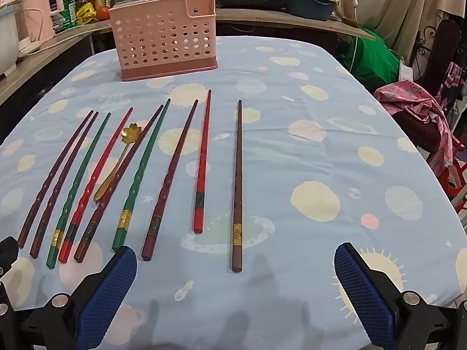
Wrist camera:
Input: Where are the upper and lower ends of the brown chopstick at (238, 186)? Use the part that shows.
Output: (239, 99) and (236, 272)
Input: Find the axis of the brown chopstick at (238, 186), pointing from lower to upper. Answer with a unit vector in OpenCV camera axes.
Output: x=0.03, y=-0.71, z=0.70
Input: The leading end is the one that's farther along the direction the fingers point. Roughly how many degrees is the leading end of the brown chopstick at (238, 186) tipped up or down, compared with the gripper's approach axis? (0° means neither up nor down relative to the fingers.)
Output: 32° up.
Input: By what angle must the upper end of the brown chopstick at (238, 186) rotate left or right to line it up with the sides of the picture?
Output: Turn it 1° left.
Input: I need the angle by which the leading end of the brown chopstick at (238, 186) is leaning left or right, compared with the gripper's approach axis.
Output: 1° right.
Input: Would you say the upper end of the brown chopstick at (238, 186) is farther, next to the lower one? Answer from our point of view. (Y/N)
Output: Y
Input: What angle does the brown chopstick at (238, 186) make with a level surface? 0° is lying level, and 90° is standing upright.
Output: 1°.
